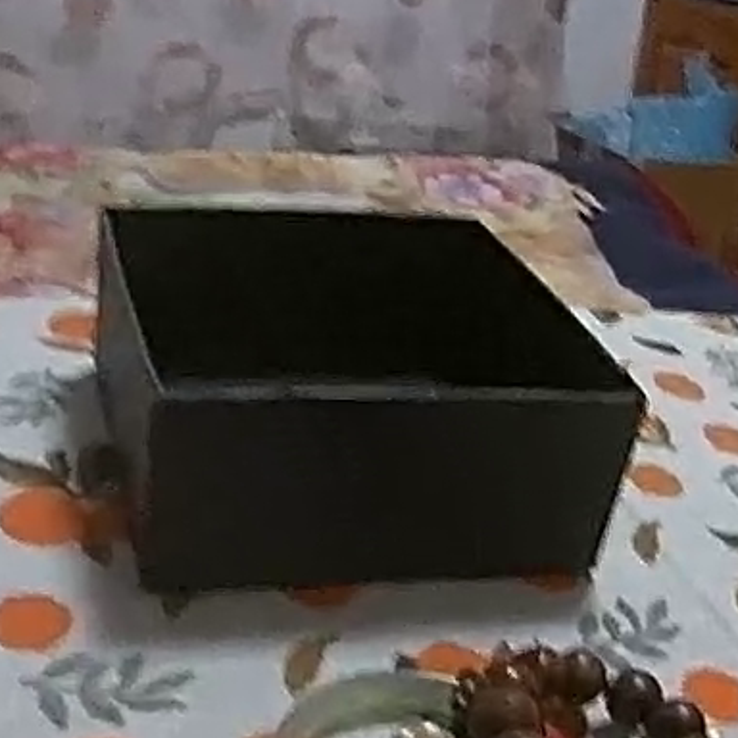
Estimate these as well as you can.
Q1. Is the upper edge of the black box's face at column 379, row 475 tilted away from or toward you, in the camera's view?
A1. Toward.

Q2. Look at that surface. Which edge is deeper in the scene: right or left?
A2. Right.

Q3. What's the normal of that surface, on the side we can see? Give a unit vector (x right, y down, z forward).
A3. (0.28, 0.48, -0.83)

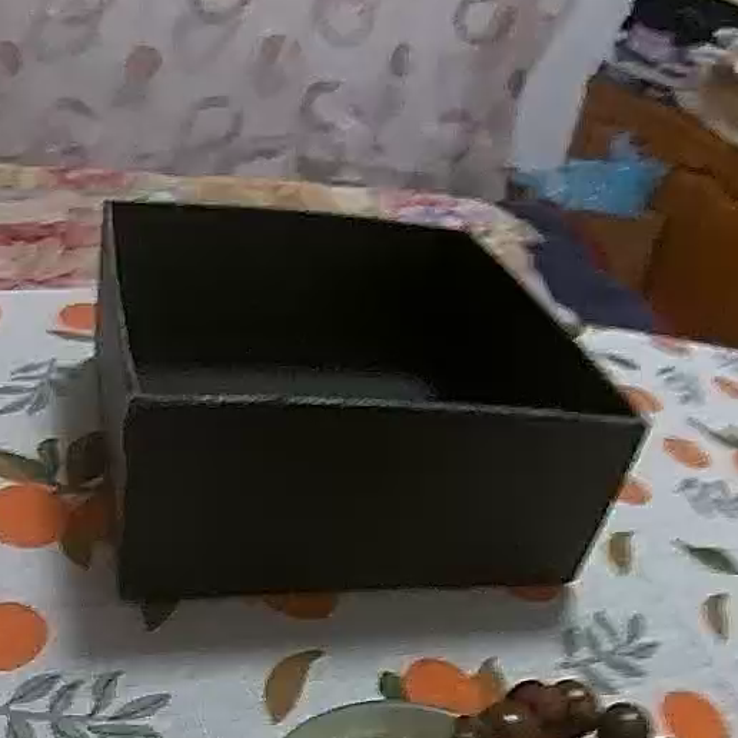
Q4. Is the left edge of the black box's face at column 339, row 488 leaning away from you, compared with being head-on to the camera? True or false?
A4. False.

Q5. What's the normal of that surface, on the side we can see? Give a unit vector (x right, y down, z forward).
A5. (0.27, 0.52, -0.81)

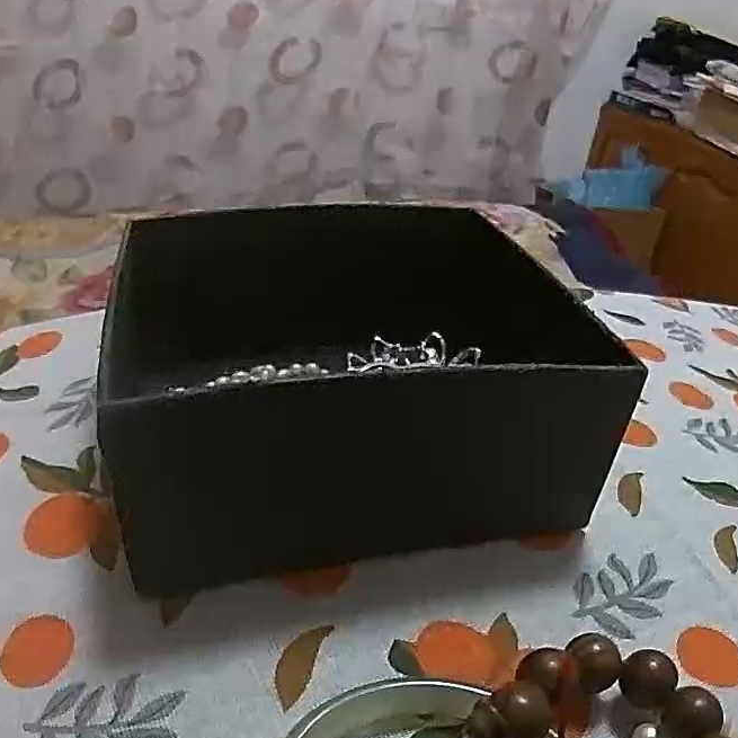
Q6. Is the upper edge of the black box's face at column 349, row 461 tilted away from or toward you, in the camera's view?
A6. Toward.

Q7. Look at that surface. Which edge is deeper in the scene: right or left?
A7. Right.

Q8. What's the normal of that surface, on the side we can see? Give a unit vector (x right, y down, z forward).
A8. (0.25, 0.51, -0.82)

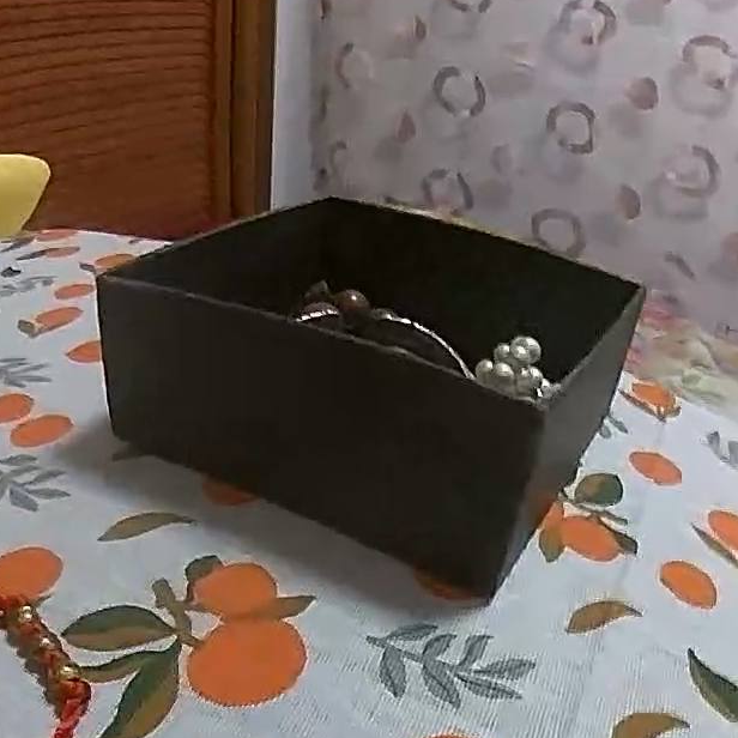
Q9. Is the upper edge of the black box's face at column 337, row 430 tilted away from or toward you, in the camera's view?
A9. Toward.

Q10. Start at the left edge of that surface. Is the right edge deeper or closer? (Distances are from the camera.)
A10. Closer.

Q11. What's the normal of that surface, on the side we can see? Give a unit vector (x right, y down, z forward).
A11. (-0.48, 0.36, -0.80)

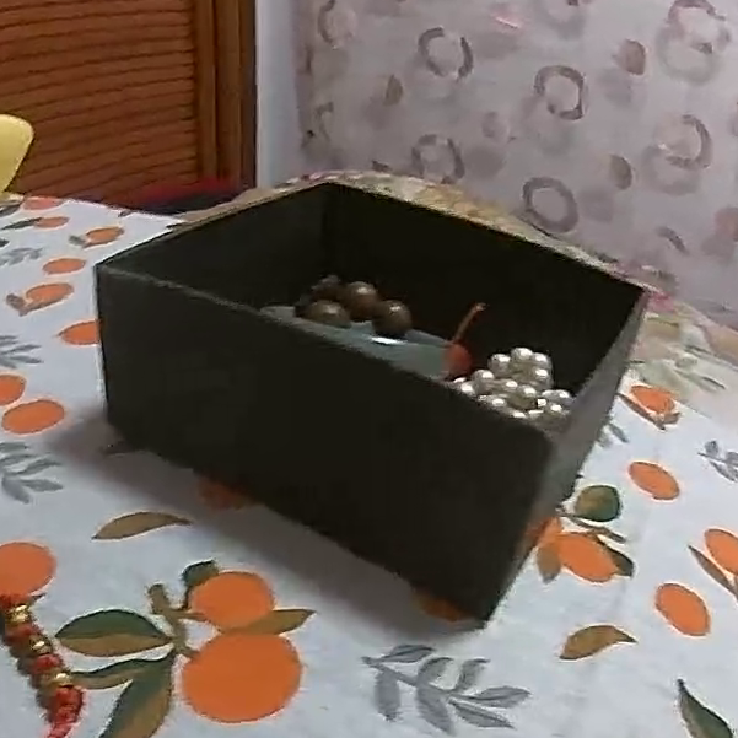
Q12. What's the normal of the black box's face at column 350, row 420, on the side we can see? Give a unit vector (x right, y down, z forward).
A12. (-0.48, 0.38, -0.79)

